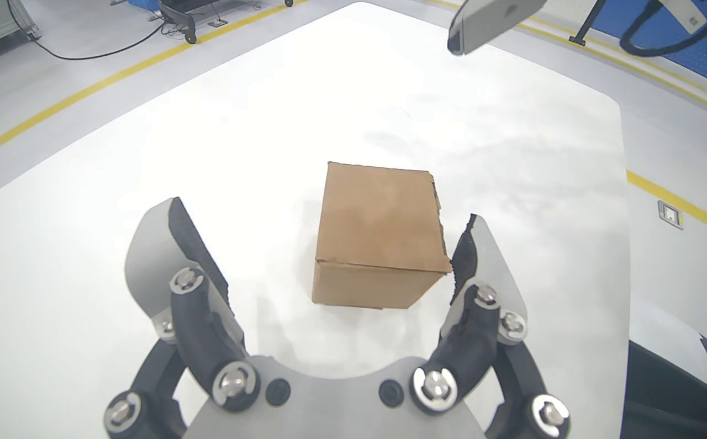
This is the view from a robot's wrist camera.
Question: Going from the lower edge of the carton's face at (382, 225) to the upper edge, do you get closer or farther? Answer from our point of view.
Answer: farther

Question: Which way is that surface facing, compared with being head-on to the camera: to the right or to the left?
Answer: right

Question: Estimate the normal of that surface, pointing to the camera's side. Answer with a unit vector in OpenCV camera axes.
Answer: x=0.12, y=-0.54, z=-0.83

